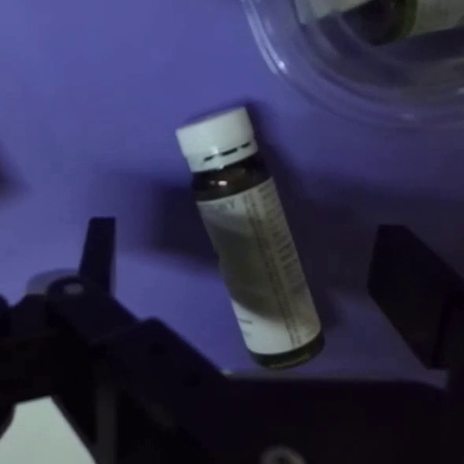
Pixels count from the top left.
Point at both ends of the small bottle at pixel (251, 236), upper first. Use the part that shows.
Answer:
(211, 114) and (292, 366)
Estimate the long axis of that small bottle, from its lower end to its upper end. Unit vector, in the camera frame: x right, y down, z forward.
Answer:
(-0.29, -0.91, -0.28)
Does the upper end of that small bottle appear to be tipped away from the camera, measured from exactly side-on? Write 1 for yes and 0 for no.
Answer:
0
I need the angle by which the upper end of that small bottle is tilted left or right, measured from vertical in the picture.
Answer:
Left by 18 deg
